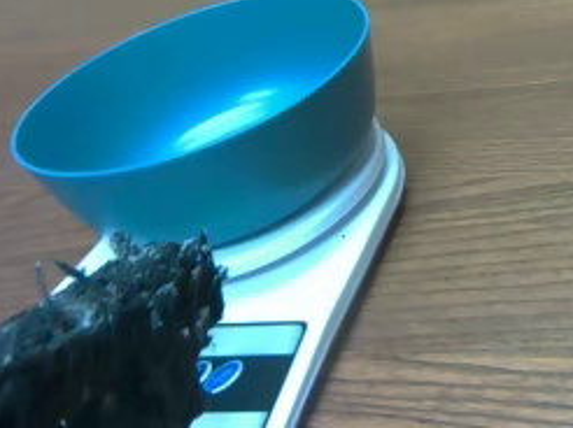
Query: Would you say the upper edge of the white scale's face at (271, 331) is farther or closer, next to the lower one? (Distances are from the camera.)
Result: farther
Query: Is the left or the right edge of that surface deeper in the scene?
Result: the left edge
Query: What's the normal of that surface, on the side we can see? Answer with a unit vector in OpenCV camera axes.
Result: x=-0.35, y=-0.70, z=-0.62
